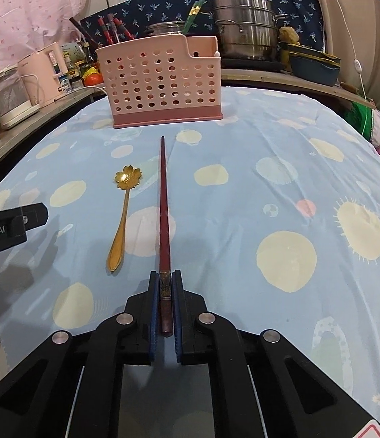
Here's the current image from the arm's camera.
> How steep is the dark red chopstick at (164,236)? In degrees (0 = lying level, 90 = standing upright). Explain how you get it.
Ends: upper (162,136); lower (166,336)
Axis, lower to upper (right, down, forward): [-0.10, -0.71, 0.70]
Up: [-0.06, -0.67, -0.74]
Result: 2 degrees
